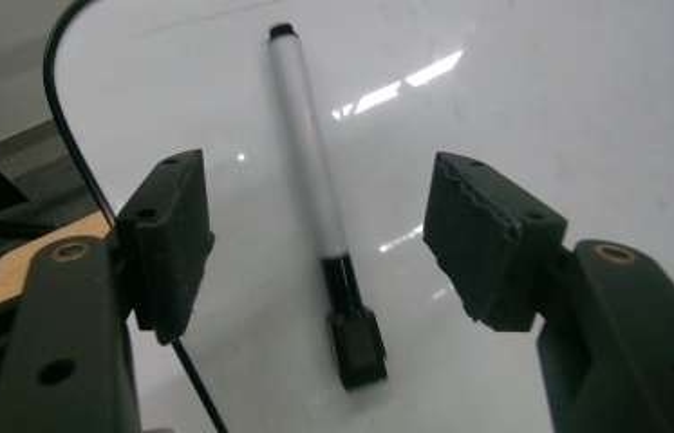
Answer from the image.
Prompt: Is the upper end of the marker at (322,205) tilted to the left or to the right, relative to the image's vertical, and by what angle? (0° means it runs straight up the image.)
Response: 14° to the left

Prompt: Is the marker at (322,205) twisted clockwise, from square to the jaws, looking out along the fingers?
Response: no

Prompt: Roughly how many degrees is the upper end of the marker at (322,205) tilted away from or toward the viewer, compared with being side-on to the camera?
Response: 3° toward the viewer

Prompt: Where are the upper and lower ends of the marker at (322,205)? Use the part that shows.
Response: (277,24) and (367,385)

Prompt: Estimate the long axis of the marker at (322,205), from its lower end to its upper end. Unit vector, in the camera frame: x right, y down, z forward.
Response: (-0.24, -0.97, -0.08)

